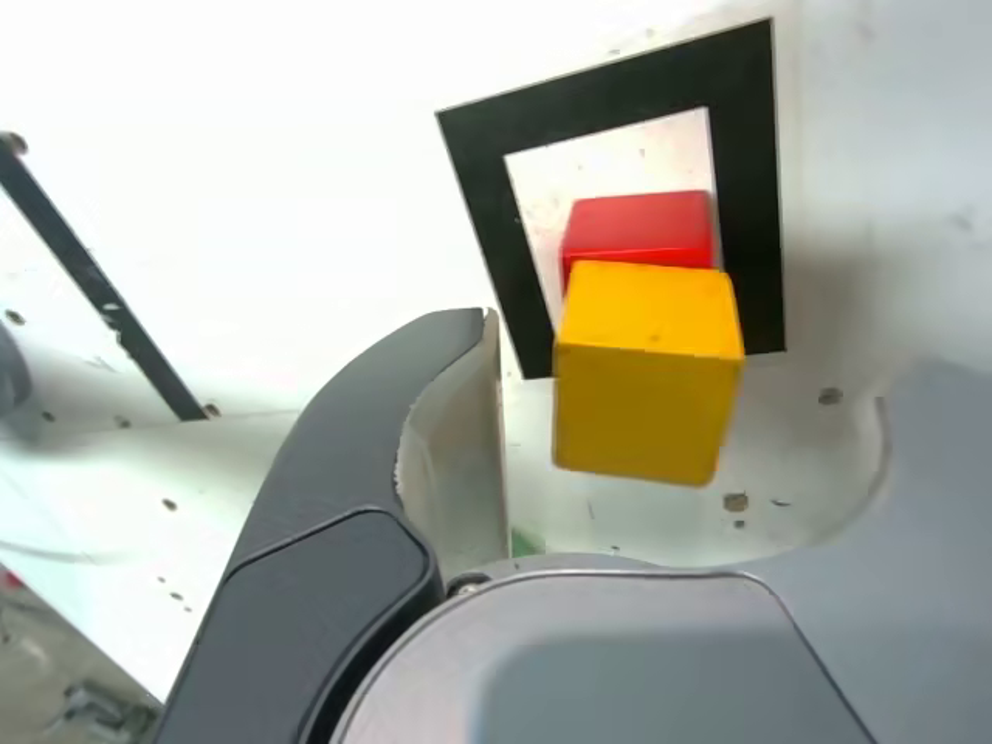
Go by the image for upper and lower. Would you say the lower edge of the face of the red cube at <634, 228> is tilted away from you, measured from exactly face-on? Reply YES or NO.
NO
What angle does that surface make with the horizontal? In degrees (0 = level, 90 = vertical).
89 deg
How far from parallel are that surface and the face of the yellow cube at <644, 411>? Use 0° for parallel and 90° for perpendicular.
86 deg
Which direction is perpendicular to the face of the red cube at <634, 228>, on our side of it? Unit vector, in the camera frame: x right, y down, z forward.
[-0.16, -0.79, -0.59]
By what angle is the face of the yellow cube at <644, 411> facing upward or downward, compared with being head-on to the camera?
38 deg down
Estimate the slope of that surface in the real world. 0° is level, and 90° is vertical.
2 deg
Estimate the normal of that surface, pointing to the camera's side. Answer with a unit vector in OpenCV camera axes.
[-0.22, 0.56, -0.80]
